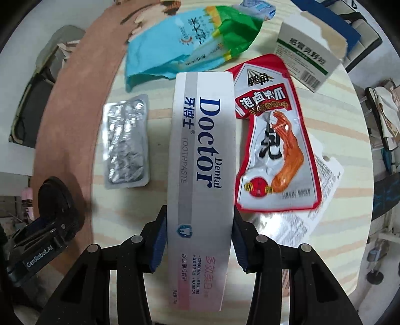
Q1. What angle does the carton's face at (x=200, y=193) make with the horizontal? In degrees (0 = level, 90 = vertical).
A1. 11 degrees

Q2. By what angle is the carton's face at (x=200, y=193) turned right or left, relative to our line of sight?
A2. 4 degrees right

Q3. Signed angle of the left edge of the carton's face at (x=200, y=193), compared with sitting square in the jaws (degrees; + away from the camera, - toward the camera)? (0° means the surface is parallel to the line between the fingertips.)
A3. -3

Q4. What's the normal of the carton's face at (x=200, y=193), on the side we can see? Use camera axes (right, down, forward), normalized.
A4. (0.07, -0.08, -0.99)

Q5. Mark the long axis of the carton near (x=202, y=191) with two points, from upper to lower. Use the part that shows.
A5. (x=208, y=70) and (x=193, y=310)

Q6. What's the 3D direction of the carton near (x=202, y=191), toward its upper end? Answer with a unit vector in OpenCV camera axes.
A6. (0.06, -0.99, 0.09)

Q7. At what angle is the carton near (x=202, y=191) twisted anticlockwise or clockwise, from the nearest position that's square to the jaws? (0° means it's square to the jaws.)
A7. 4 degrees clockwise

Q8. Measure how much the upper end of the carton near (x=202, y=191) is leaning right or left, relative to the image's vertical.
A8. 4 degrees right

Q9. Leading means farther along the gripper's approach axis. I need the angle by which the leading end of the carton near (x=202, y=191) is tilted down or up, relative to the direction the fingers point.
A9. 73 degrees up

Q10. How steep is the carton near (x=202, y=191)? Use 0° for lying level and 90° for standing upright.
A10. 3 degrees

